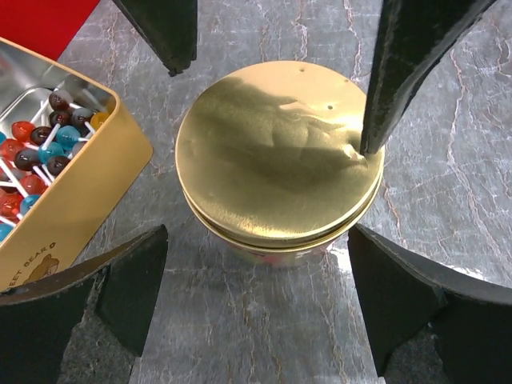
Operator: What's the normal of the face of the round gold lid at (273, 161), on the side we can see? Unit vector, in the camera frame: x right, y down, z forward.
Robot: [-0.10, -0.35, -0.93]
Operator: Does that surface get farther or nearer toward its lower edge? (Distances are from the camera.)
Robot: Nearer
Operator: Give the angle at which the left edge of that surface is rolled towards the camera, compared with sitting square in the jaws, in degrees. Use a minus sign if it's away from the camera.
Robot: -5
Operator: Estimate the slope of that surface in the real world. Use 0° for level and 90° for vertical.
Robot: 3°
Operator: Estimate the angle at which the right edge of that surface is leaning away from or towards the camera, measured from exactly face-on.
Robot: 3° towards the camera
